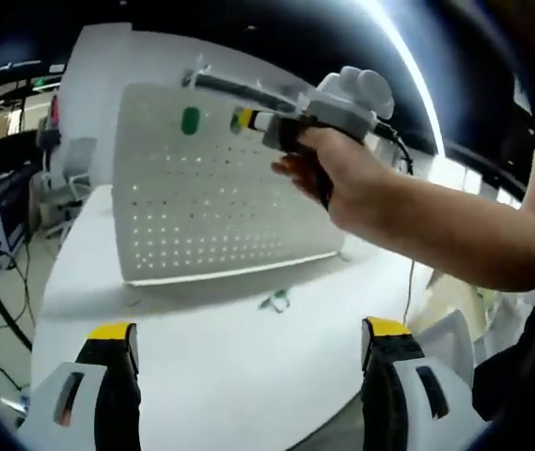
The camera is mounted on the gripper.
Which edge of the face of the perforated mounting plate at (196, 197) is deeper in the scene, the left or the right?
Right
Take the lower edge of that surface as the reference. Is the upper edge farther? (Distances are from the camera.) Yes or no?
No
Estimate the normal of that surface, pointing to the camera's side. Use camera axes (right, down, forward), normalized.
[0.55, 0.44, -0.71]
